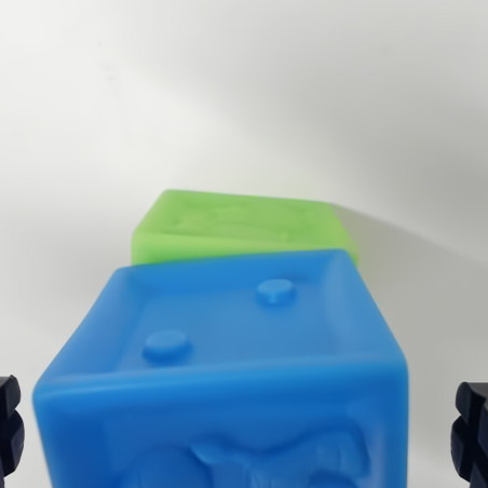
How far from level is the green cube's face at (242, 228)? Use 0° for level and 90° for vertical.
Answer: 88 degrees
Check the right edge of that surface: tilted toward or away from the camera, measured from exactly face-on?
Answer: away
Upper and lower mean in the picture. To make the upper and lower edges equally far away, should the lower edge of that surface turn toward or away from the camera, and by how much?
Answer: turn it 74 degrees away from the camera
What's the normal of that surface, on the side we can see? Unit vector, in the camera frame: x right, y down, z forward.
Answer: x=0.08, y=-0.95, z=-0.31
